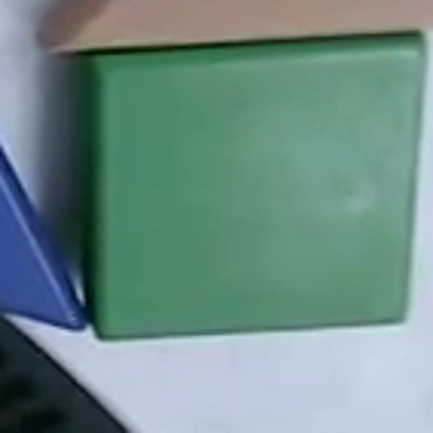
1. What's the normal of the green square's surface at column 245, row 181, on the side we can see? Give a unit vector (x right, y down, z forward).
x=0.26, y=0.44, z=-0.86
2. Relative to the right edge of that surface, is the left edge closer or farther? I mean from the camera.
closer
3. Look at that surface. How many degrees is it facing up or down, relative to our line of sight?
down by 26 deg
